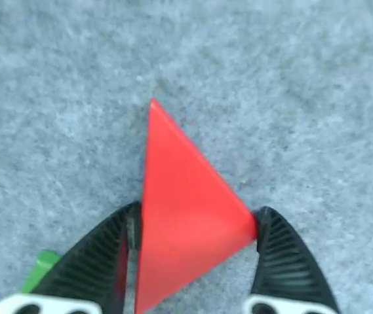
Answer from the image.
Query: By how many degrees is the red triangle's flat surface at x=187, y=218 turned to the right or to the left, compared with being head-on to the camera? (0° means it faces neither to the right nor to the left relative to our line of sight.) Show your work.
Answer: Normal (right, down, forward): (0.06, 0.33, -0.94)
Result: Right by 4 deg.
